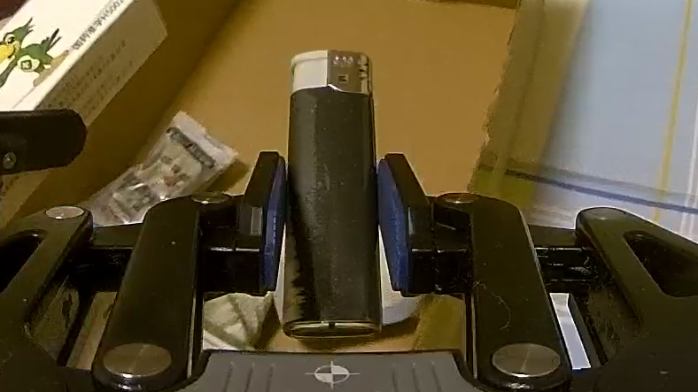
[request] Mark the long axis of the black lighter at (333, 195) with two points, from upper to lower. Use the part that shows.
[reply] (332, 50) and (335, 338)
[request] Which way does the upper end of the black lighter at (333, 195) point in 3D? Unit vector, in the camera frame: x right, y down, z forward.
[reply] x=-0.02, y=-0.86, z=0.51
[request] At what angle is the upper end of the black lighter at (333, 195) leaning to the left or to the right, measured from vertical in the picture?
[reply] left by 1 degree
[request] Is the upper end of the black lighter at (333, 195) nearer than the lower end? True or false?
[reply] false
